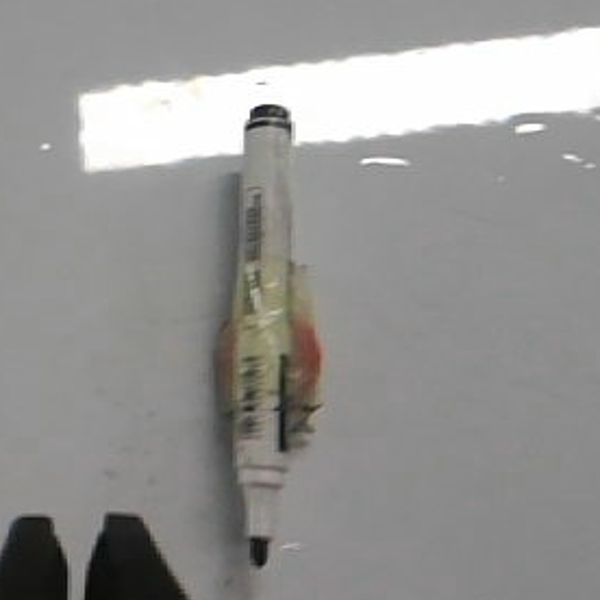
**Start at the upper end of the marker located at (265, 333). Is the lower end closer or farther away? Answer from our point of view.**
closer

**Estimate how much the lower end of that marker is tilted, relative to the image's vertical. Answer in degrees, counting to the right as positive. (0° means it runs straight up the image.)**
-1

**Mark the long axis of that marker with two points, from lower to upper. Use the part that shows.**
(263, 566) and (268, 105)

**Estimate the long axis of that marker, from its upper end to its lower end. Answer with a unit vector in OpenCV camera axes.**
(-0.01, 0.97, -0.24)

